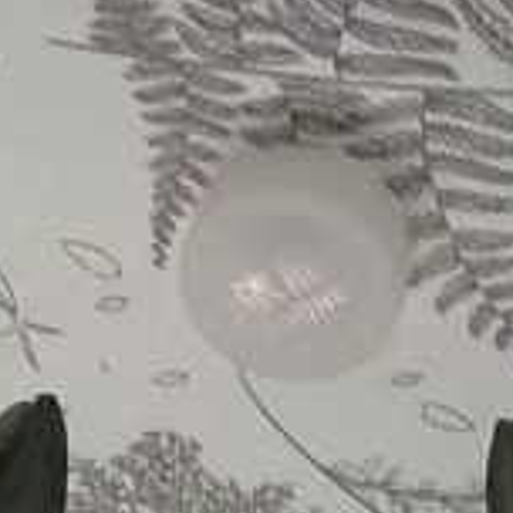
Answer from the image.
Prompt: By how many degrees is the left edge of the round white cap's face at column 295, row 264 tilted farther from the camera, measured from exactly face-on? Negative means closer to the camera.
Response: 11

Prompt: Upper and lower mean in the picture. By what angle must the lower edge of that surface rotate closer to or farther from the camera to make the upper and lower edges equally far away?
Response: Turn it 29° closer to the camera.

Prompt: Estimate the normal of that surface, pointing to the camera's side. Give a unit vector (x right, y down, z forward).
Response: (-0.19, 0.47, -0.86)

